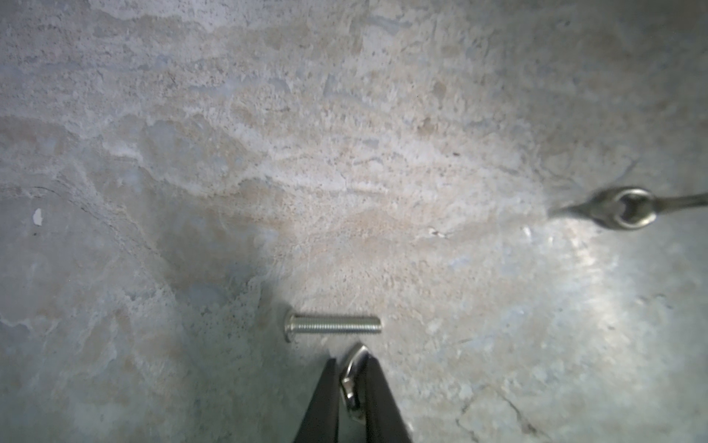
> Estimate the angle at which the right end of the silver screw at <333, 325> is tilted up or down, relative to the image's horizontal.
1 degree down.
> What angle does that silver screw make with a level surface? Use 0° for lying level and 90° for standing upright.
1 degree.
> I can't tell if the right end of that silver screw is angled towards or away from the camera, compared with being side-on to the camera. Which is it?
Towards.
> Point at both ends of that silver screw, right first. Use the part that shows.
<381, 326> and <284, 324>
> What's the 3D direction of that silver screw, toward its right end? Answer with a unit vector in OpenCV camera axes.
[0.98, -0.06, -0.18]
